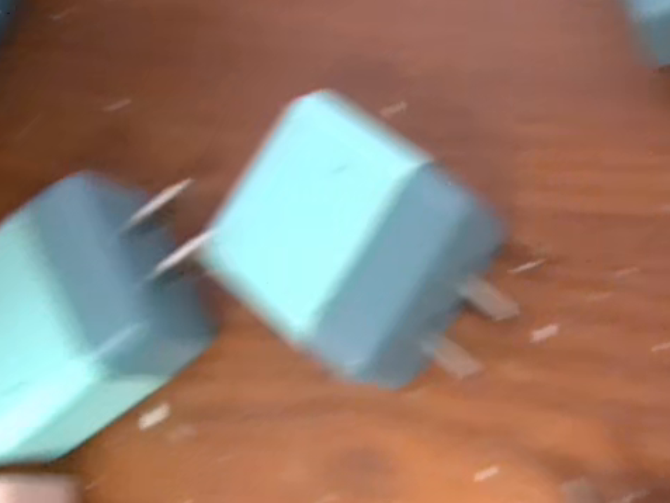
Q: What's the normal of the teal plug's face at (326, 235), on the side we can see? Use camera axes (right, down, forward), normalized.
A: (-0.46, -0.08, -0.88)
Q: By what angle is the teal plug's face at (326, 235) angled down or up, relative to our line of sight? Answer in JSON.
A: {"direction": "up", "degrees": 6}
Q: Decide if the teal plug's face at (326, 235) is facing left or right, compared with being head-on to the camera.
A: Left
